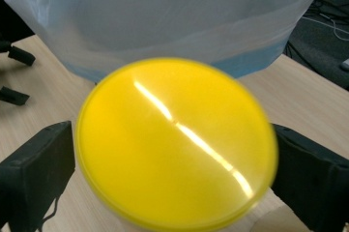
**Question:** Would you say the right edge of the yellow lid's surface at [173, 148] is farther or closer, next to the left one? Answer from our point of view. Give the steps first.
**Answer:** Normal (right, down, forward): (0.13, -0.54, -0.83)
Result: farther

